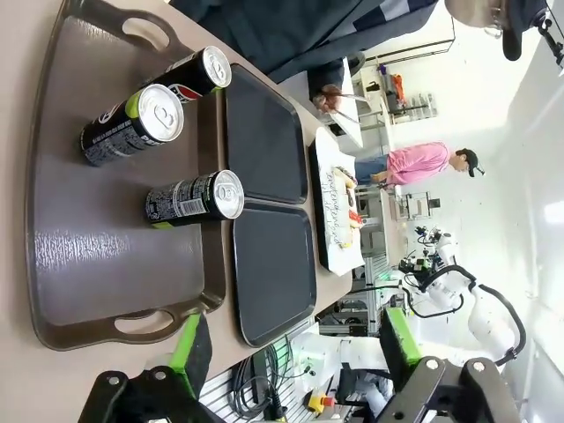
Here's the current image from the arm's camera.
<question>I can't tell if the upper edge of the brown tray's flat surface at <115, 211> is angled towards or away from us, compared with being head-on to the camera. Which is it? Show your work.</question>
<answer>Normal (right, down, forward): x=0.88, y=-0.12, z=-0.45
Result: Away from us.</answer>
